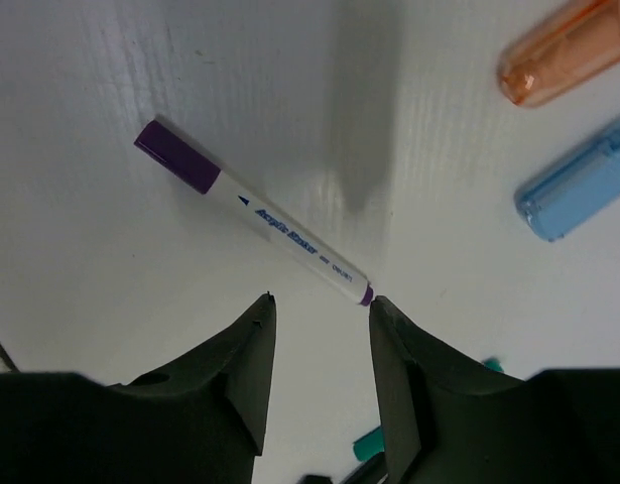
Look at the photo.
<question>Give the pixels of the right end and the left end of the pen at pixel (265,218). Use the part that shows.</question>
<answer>(373,298) and (143,128)</answer>
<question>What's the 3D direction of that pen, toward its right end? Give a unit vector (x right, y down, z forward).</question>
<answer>x=0.73, y=0.55, z=0.42</answer>
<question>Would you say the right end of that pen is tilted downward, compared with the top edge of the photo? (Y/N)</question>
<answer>Y</answer>
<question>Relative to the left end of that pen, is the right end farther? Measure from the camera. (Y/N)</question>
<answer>Y</answer>
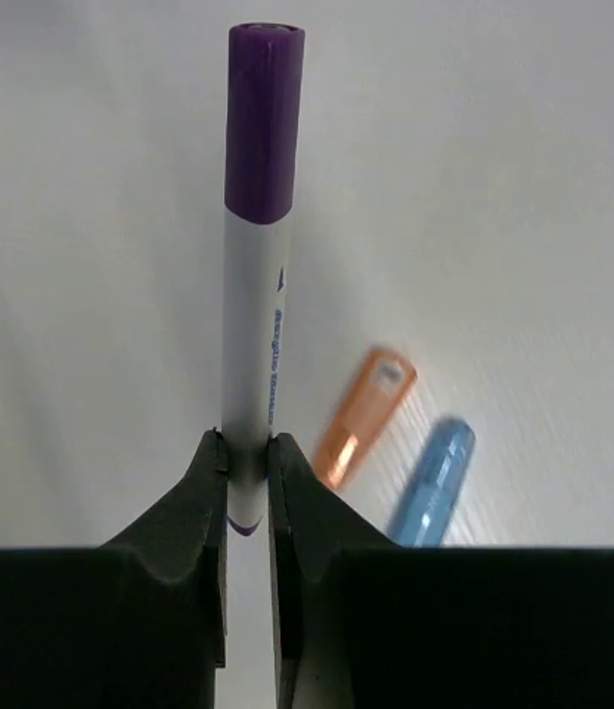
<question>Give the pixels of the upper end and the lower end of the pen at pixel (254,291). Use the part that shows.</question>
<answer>(265,23) and (244,535)</answer>
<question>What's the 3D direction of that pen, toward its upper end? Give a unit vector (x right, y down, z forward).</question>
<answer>x=0.09, y=-0.85, z=-0.52</answer>
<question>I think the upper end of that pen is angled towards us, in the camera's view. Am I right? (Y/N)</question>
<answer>Y</answer>
